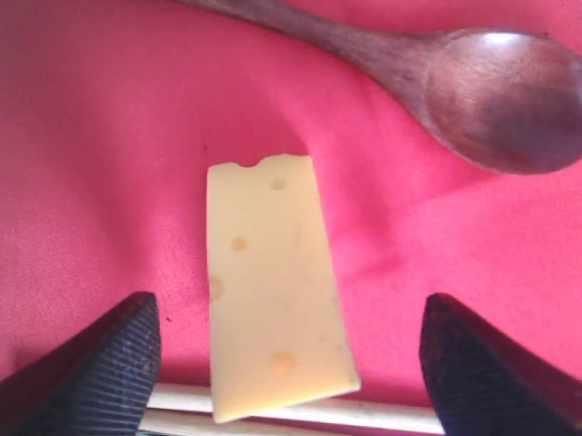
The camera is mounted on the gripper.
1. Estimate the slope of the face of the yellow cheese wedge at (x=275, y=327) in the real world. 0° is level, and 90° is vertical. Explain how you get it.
Normal (right, down, forward): [-0.14, -0.44, -0.89]
Up: [0.04, 0.12, -0.99]
Result: 34 deg.
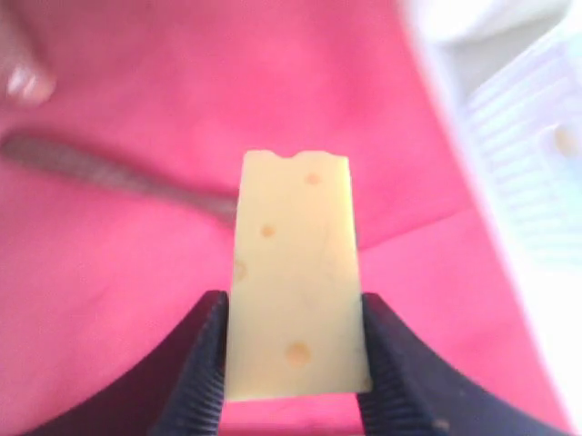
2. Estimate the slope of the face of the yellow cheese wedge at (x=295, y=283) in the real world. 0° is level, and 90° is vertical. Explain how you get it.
Normal (right, down, forward): [-0.04, -0.51, -0.86]
Up: [0.20, -0.08, -0.98]
Result: 29 deg.
